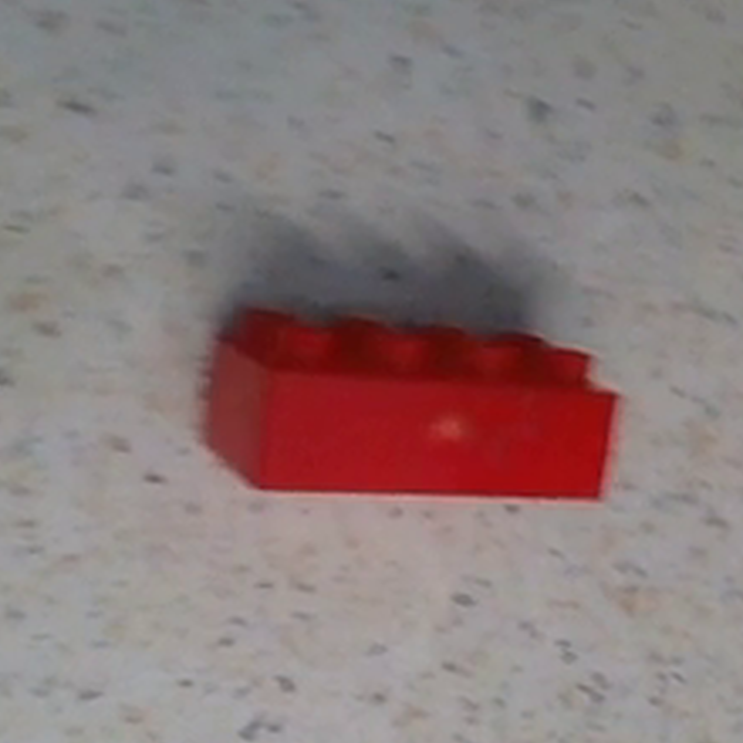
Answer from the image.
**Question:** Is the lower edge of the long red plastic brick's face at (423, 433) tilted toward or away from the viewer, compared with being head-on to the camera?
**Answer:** away

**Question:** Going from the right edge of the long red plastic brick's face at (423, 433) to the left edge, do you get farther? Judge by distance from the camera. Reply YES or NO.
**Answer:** NO

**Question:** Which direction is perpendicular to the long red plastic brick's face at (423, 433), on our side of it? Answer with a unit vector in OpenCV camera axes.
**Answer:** x=0.36, y=0.21, z=-0.91

